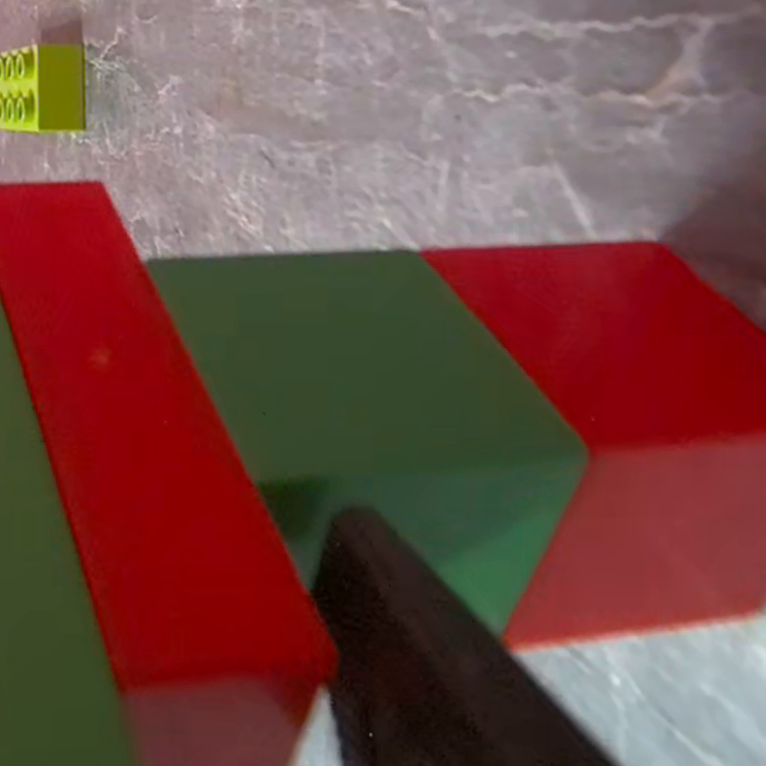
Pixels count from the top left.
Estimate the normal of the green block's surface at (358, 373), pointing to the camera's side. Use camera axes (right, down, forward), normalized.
(0.28, -0.75, -0.60)

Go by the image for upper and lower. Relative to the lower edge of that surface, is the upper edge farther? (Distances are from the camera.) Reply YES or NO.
YES

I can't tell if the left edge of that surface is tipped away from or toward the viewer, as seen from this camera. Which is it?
Toward

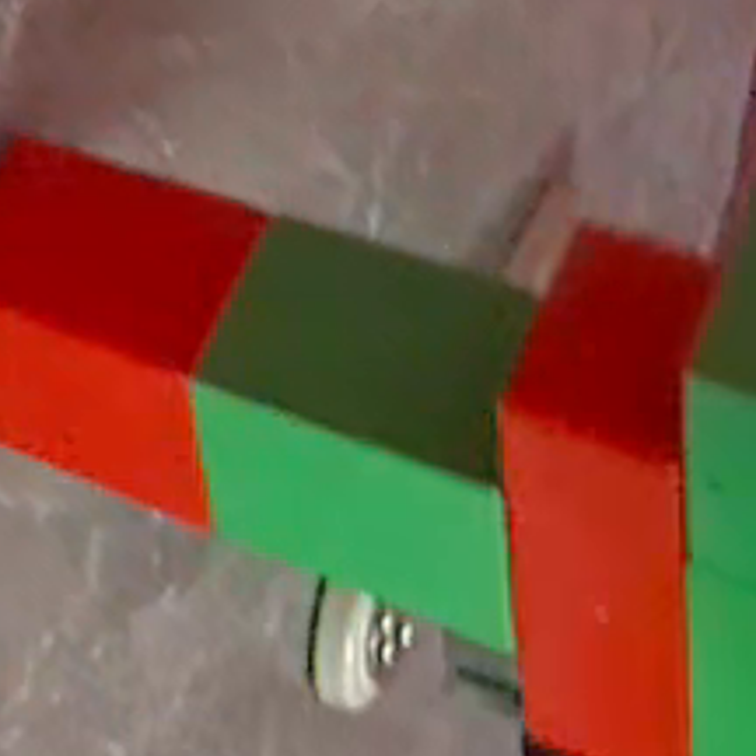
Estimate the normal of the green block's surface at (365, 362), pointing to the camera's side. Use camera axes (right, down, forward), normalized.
(-0.03, -0.58, -0.81)

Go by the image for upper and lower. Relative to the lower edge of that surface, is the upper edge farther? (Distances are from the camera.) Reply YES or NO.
YES

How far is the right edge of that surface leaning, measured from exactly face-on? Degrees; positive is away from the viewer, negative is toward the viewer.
-2

